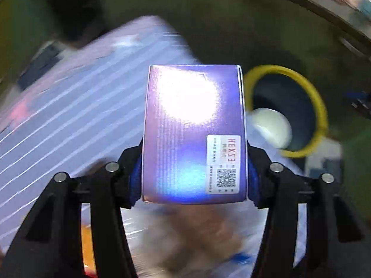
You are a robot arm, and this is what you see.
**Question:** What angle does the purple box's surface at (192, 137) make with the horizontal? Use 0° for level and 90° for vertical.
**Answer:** 9°

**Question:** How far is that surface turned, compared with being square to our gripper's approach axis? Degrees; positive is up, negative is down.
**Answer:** 40

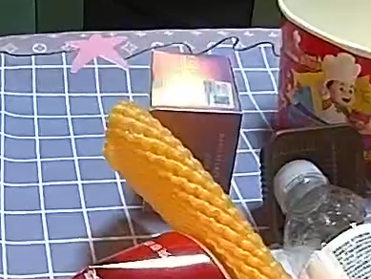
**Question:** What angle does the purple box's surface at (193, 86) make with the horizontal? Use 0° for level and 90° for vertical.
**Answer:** 2°

